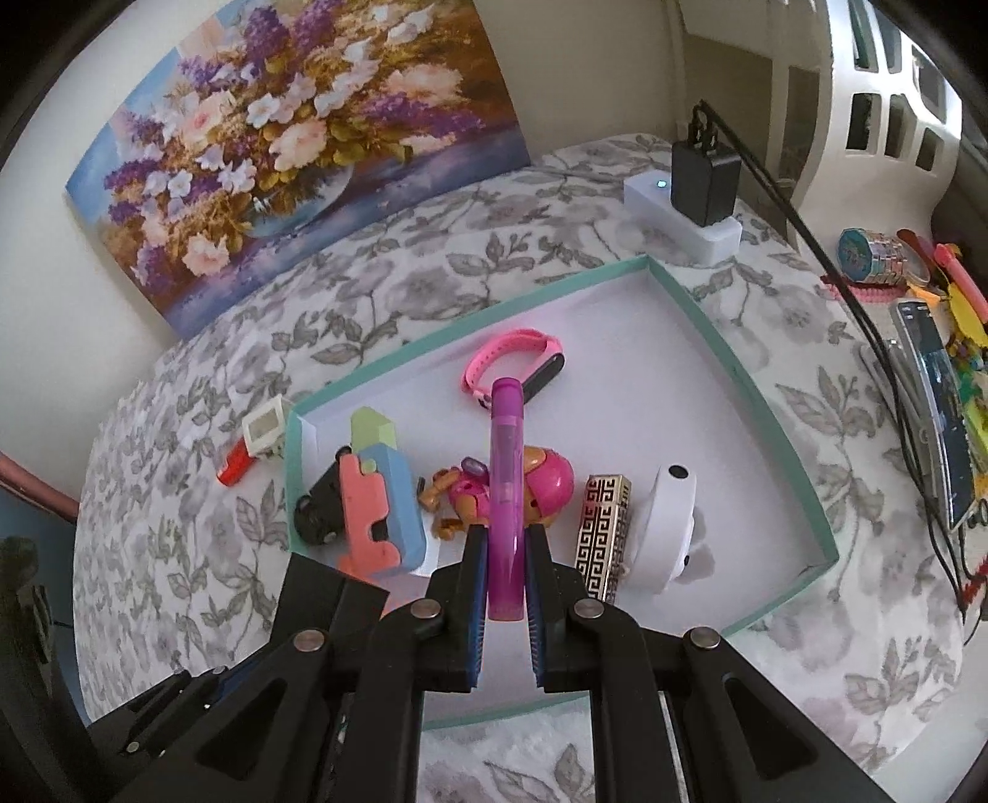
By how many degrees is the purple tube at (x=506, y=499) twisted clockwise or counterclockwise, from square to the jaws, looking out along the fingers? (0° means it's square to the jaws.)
Clockwise by 1°.

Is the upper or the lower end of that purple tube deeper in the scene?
Upper.

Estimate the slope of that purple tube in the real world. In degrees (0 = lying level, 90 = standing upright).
1°.

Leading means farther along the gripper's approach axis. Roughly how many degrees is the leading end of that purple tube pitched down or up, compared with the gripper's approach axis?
Up by 51°.

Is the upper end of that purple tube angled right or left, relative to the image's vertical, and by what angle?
Right by 1°.

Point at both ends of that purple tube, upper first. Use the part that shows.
(x=507, y=377) and (x=505, y=620)

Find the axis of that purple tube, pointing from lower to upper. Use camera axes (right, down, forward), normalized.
(0.02, -0.88, 0.48)

